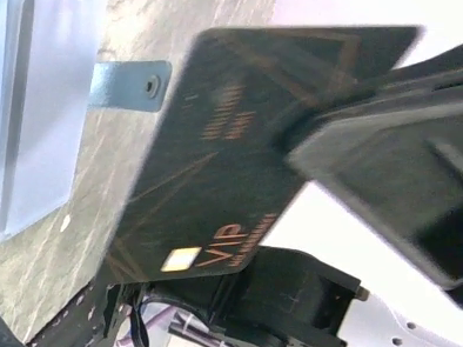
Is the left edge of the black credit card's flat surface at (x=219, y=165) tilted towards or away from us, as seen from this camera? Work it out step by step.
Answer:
Normal (right, down, forward): x=0.41, y=0.64, z=-0.64
Result: Towards
